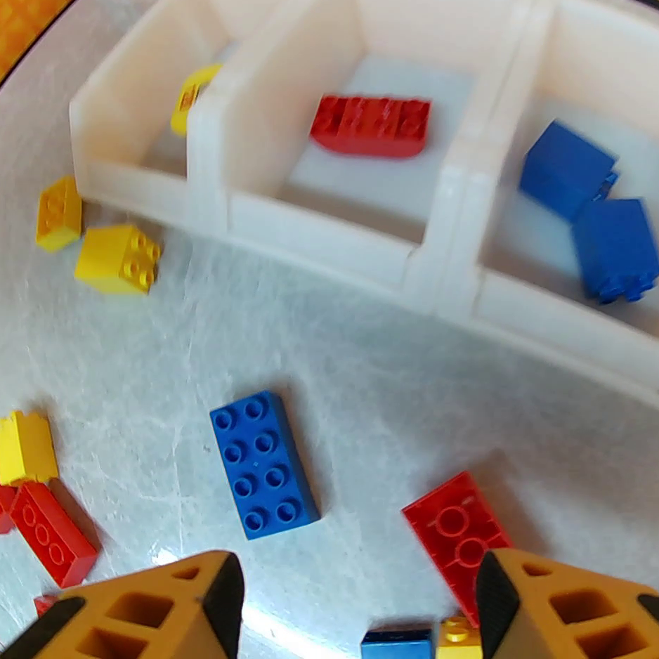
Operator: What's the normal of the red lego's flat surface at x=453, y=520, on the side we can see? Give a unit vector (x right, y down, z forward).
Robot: x=-0.20, y=-0.26, z=-0.95
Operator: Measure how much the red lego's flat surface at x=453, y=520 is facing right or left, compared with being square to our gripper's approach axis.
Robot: Left by 12°
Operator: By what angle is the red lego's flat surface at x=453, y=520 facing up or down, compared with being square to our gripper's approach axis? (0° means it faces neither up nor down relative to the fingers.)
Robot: Up by 43°
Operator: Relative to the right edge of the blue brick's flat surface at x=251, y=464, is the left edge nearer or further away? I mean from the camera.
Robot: Further away
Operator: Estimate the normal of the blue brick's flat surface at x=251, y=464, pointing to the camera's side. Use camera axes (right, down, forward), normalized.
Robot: x=-0.24, y=-0.28, z=-0.93
